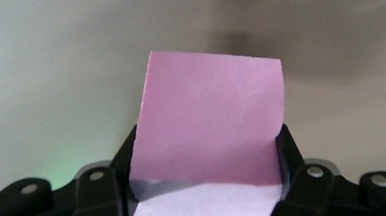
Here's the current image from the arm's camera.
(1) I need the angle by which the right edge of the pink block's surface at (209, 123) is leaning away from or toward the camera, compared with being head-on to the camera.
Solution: 5 degrees away from the camera
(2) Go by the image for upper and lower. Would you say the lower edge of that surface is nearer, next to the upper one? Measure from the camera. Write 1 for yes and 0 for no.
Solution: 1
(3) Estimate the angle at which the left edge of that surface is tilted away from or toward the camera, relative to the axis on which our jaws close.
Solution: 8 degrees toward the camera
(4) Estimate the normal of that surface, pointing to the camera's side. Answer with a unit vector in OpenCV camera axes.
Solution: [0.04, -0.41, -0.91]
